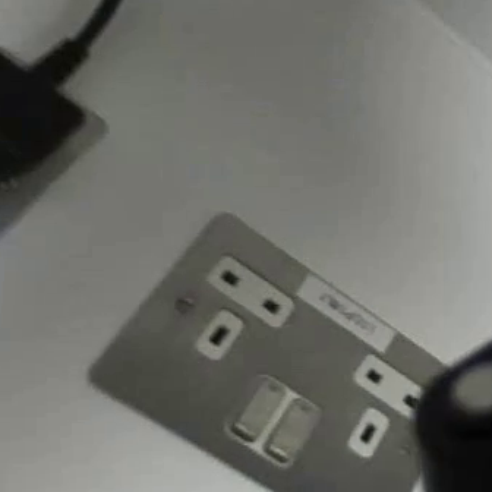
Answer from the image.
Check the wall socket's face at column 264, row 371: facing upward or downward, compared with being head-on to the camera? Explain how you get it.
Normal (right, down, forward): [0.35, -0.27, -0.90]
Result: Upward

